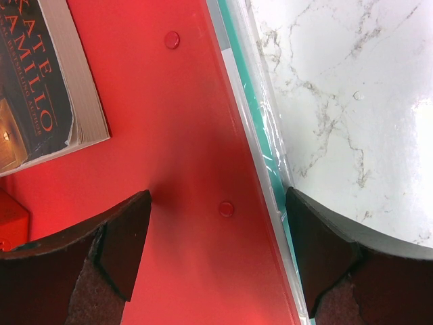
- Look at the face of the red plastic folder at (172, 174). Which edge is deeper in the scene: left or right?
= The left edge
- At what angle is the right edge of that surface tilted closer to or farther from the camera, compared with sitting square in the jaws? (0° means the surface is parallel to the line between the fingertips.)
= Closer to the camera by 18 degrees
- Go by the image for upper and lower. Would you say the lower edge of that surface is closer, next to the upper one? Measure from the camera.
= No
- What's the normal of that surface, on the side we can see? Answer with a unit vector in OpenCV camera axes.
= [-0.32, 0.19, -0.93]
